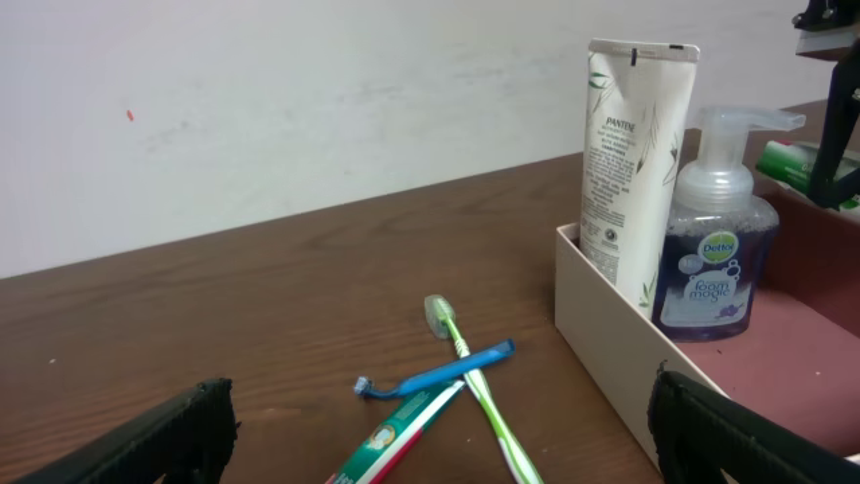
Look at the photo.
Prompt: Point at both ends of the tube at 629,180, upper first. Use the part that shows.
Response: 642,35 and 616,312

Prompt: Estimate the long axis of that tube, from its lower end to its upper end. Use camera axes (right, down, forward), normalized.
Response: x=-0.08, y=-0.92, z=-0.38

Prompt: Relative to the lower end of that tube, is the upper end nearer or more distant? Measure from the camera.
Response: nearer

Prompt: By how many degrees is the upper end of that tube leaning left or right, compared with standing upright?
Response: 0 deg

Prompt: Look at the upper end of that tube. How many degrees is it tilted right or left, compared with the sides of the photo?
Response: 5 deg right

